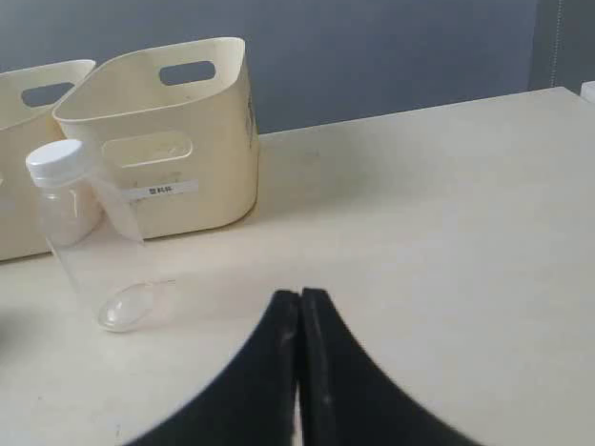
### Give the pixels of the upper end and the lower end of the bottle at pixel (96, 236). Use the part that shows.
(54, 141) and (135, 327)

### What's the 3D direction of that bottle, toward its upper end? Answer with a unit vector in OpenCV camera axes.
x=-0.11, y=-0.80, z=-0.59

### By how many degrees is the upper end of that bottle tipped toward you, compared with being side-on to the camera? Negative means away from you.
33

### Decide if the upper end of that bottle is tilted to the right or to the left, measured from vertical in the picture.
left

